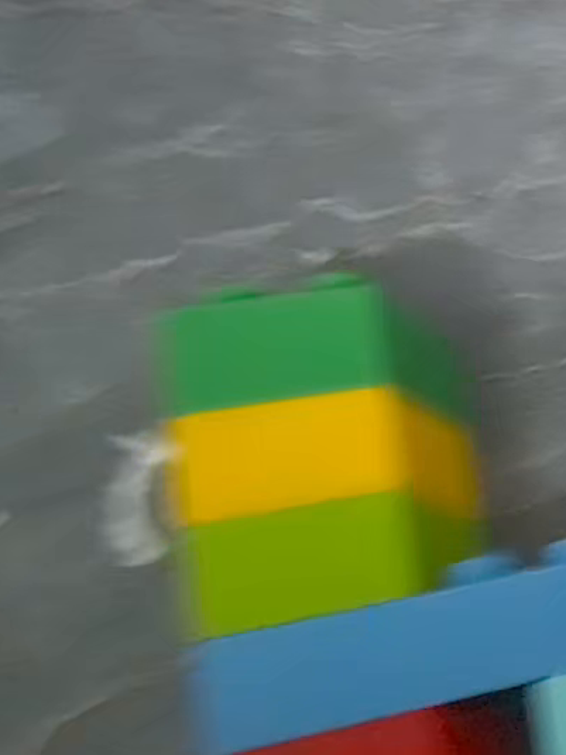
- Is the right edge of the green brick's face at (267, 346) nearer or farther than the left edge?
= Nearer.
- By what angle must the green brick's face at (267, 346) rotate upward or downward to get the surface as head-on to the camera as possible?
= Turn it downward by 21°.
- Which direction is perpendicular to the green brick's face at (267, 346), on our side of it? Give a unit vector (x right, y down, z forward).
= [-0.47, -0.30, -0.83]
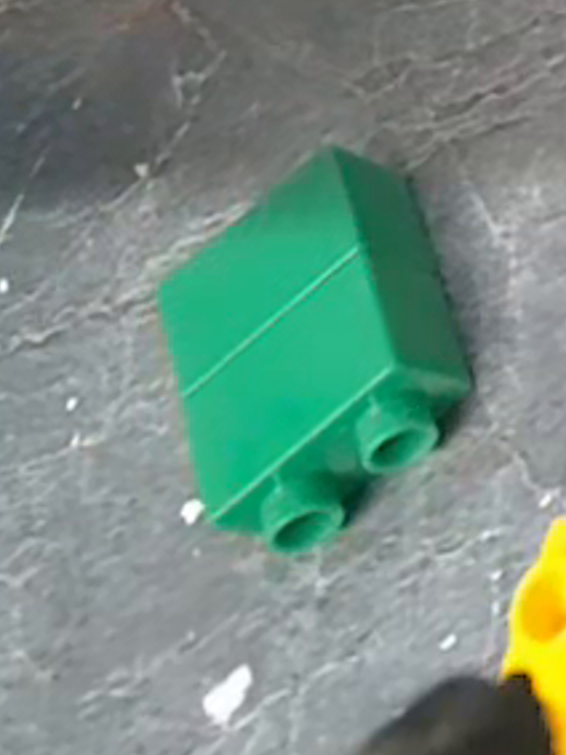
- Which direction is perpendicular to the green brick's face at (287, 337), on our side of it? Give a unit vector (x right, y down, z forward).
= [-0.66, -0.28, -0.70]
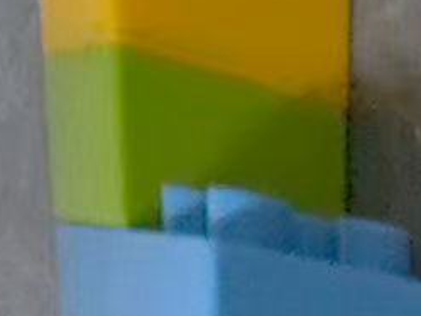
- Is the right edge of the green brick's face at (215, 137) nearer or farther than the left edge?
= Farther.
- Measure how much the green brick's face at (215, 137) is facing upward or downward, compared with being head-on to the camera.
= Upward by 1°.
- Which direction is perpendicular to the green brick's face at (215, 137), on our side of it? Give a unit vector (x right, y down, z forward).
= [0.32, -0.01, -0.95]
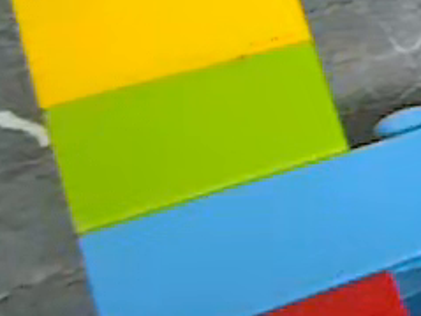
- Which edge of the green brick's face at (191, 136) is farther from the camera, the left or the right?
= The left edge.
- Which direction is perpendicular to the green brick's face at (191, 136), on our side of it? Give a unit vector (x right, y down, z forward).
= [-0.23, -0.38, -0.90]
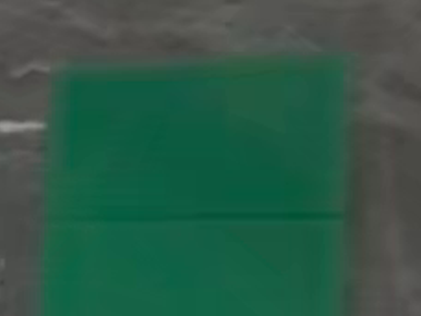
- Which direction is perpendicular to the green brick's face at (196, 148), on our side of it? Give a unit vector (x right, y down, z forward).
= [0.16, -0.40, -0.90]
